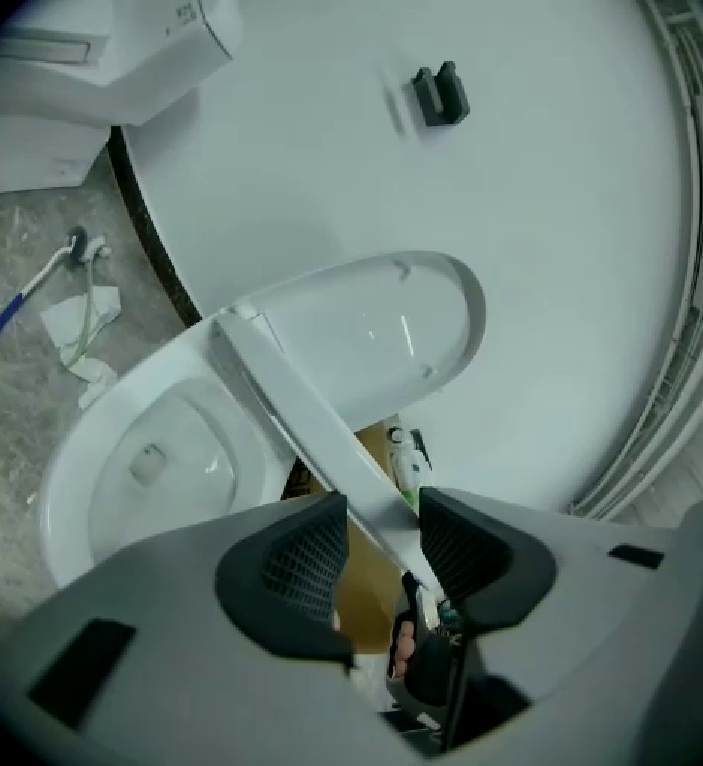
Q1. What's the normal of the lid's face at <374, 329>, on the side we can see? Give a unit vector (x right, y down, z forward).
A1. [0.10, 0.46, -0.88]

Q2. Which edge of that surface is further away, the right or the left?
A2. right

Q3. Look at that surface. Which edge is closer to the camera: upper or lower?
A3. upper

